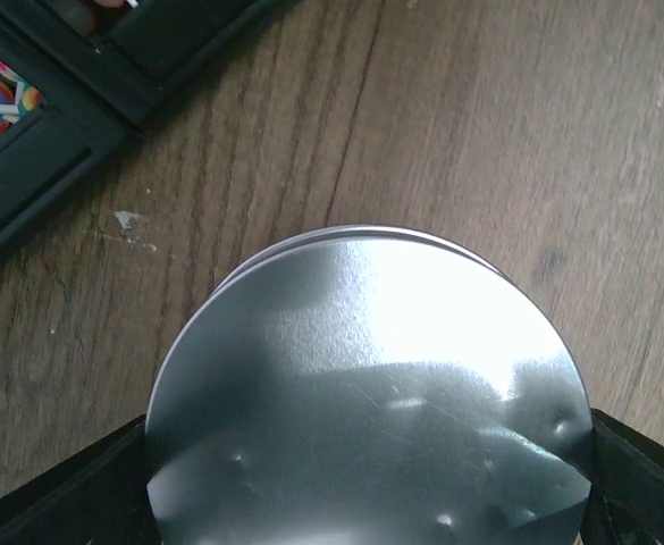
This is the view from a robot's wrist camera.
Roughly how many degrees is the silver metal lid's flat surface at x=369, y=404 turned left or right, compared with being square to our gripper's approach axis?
1° left

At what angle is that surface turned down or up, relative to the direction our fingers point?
20° up

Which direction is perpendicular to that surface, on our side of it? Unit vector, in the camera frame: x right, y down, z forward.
[-0.11, 0.07, -0.99]

